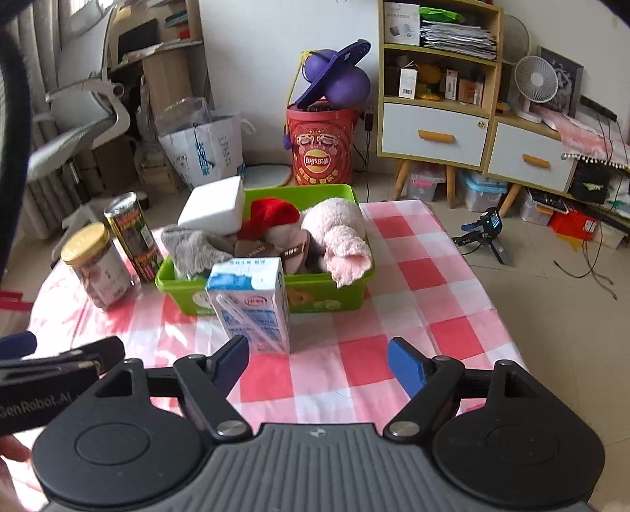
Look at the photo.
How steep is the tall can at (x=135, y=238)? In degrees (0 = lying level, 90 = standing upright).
88°
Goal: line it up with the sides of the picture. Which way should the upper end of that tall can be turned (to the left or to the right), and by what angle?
turn it 25° right
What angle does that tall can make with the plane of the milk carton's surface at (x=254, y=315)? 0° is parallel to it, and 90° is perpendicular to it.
1°
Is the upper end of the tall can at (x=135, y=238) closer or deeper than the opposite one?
closer
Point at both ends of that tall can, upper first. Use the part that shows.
(x=117, y=197) and (x=155, y=279)
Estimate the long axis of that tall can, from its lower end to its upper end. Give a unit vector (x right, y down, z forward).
(-0.07, -0.77, -0.63)
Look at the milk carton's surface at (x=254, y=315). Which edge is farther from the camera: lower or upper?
lower
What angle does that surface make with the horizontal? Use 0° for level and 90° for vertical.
89°
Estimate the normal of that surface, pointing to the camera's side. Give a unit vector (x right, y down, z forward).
(0.01, 0.64, -0.77)
